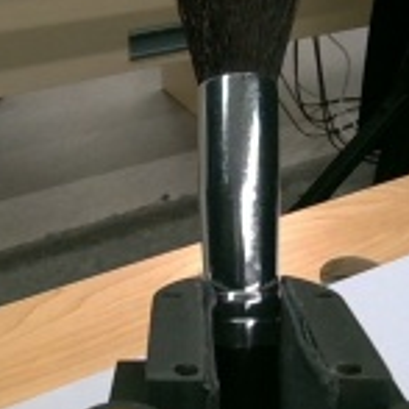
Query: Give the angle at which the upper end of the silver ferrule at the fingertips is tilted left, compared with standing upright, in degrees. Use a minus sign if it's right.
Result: 3
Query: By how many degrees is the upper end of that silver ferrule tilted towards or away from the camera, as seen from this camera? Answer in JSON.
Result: {"direction": "away", "degrees": 5}
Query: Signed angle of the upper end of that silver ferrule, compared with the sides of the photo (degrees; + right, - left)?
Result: -2
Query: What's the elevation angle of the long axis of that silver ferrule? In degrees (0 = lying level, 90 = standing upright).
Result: 55°
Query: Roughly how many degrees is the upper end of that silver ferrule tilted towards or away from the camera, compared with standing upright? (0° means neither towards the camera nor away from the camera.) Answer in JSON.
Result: {"direction": "away", "degrees": 35}
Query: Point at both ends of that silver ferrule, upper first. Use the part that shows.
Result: [237, 73] and [247, 346]
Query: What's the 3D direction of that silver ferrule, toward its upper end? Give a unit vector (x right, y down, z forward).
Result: x=-0.04, y=-0.99, z=0.10
